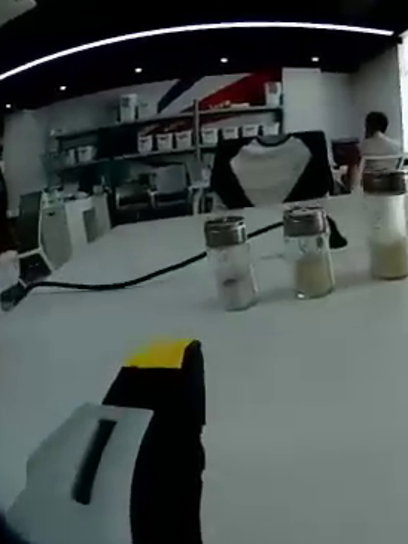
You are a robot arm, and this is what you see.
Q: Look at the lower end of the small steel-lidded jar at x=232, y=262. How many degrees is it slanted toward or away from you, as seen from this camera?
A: Away by 14 degrees
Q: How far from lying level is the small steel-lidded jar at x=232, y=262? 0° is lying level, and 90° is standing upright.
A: 87 degrees
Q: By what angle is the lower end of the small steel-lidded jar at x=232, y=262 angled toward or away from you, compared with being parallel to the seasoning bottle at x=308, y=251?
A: 0 degrees
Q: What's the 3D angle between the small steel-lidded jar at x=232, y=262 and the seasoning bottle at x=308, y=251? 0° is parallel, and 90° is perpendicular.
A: 5 degrees
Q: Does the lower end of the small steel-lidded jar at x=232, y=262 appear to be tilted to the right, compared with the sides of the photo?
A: Yes
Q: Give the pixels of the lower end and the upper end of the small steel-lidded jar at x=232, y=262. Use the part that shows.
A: x=242, y=308 and x=223, y=216
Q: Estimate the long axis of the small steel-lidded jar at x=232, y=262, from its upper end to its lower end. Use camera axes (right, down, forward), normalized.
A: [0.20, 0.95, 0.26]
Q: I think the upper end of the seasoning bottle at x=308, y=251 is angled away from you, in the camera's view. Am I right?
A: No
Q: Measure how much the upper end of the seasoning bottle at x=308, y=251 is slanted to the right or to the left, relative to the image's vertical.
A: Left by 13 degrees
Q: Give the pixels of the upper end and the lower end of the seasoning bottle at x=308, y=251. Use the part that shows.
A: x=298, y=206 and x=320, y=296
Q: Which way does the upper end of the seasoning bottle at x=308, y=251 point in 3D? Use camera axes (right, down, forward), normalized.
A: [-0.29, -0.93, -0.24]
